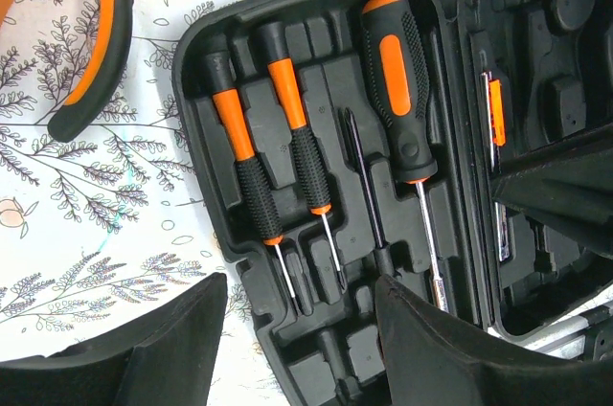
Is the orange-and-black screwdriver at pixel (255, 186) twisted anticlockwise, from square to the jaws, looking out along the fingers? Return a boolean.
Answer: True
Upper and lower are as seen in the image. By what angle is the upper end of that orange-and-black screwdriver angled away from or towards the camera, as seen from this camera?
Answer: 12° towards the camera.
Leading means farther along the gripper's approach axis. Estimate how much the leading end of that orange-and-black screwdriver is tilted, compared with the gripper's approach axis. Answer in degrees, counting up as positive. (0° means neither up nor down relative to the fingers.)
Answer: 61
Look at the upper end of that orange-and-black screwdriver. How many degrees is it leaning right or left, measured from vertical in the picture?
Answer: 19° left.
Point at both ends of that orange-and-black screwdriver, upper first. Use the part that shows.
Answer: (207, 45) and (298, 313)
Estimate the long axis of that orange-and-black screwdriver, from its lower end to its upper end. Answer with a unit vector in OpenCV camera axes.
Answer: x=-0.27, y=-0.92, z=-0.27
